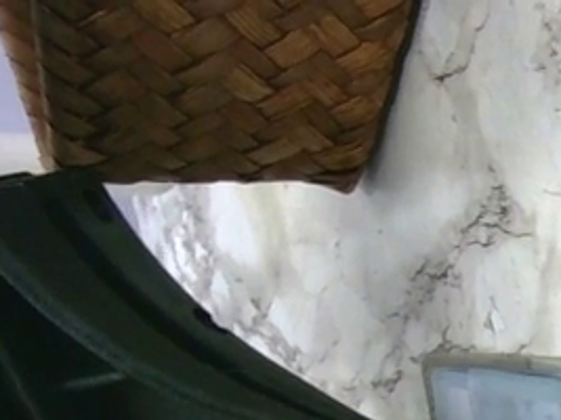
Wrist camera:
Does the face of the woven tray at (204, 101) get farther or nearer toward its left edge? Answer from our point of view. Nearer
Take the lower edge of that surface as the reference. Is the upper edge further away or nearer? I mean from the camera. Nearer
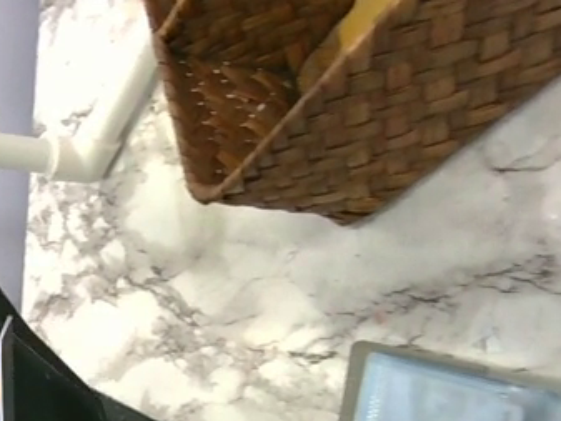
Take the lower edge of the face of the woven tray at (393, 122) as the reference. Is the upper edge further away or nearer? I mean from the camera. Nearer
